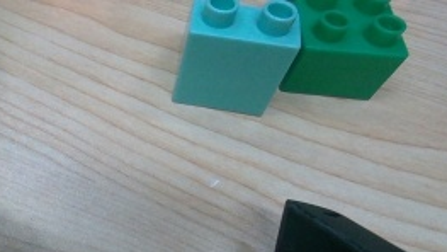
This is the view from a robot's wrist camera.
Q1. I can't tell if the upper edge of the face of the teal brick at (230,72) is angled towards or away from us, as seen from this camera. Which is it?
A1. towards us

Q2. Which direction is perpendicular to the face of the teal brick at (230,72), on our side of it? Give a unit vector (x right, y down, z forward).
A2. x=-0.02, y=0.75, z=-0.66

